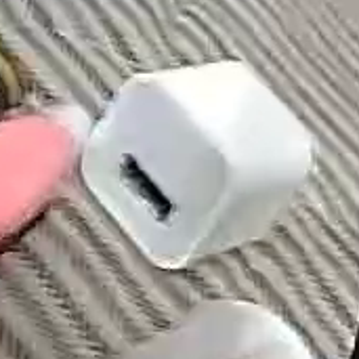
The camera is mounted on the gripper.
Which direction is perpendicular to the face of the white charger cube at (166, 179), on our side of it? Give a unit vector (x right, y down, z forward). x=-0.39, y=0.22, z=-0.90
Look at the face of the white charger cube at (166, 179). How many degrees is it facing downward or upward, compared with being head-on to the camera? Down by 14 deg
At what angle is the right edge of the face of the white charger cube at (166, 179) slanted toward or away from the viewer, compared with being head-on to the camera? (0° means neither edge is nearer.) Toward by 24 deg
